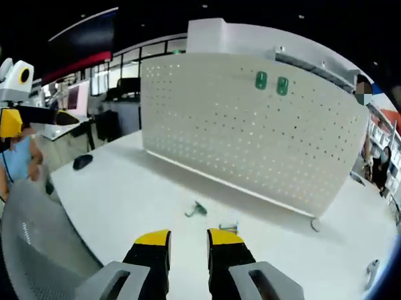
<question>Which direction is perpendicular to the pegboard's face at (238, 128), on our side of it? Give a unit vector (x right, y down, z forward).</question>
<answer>x=-0.46, y=0.35, z=-0.82</answer>
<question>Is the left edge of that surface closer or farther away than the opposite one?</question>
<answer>farther away</answer>
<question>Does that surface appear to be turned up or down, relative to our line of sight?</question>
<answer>down</answer>
